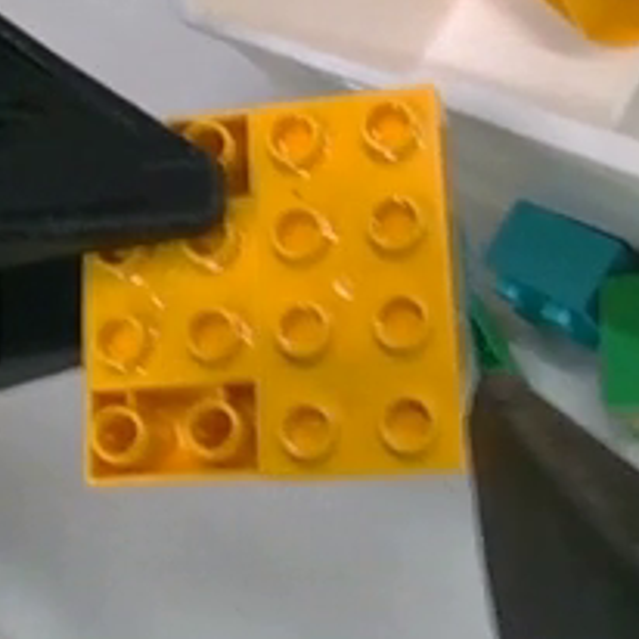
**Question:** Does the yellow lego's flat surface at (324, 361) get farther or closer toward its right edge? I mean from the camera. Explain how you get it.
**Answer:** Normal (right, down, forward): x=-0.25, y=-0.21, z=-0.94
Result: Closer.

